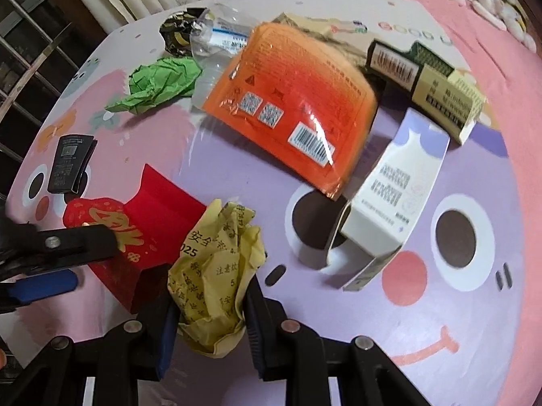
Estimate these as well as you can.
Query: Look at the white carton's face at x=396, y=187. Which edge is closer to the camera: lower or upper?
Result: the lower edge
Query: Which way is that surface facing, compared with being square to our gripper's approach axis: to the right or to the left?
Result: to the left
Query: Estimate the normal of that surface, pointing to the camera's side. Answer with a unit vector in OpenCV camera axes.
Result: x=-0.15, y=-0.40, z=-0.90
